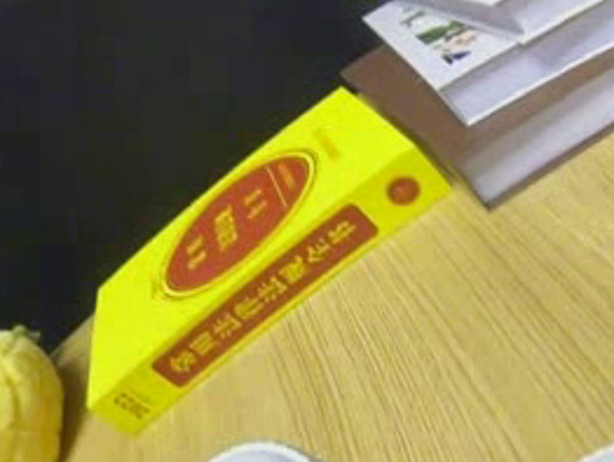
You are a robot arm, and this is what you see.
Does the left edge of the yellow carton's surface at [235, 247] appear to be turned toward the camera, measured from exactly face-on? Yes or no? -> No.
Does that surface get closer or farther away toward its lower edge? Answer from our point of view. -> Closer.
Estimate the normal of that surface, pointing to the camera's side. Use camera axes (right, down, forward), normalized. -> (-0.65, -0.64, -0.41)
